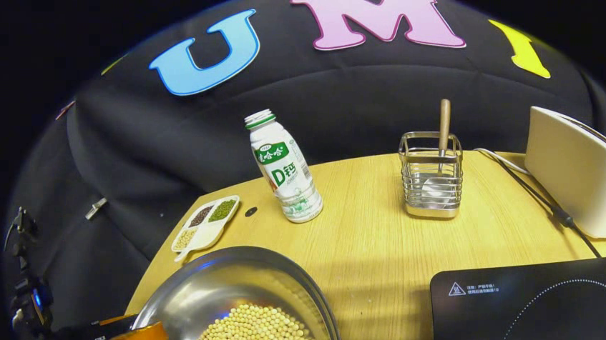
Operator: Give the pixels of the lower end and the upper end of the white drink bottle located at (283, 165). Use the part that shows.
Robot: (311, 220) and (256, 112)
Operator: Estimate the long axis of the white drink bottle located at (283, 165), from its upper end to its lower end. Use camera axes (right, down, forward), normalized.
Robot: [0.37, 0.90, 0.24]
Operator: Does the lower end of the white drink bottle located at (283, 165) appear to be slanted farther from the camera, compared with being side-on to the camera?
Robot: Yes
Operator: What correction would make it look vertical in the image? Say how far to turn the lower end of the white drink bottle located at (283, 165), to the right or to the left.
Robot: Turn it left by 27 degrees
